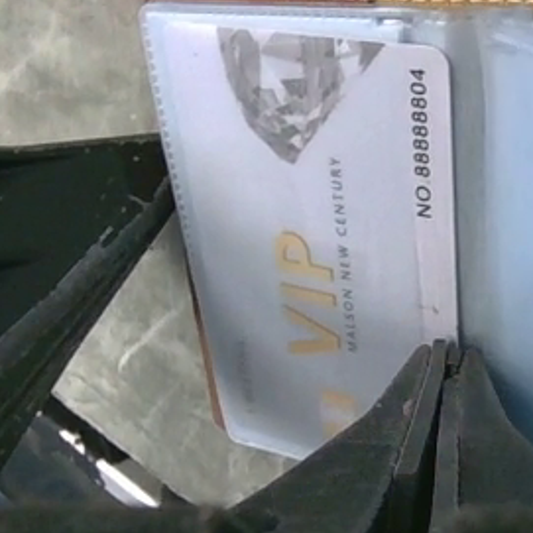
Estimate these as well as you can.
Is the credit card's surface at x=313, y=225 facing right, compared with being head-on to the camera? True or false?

false

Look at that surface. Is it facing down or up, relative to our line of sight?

down

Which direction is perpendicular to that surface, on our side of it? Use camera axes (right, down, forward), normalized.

x=-0.62, y=0.46, z=-0.63

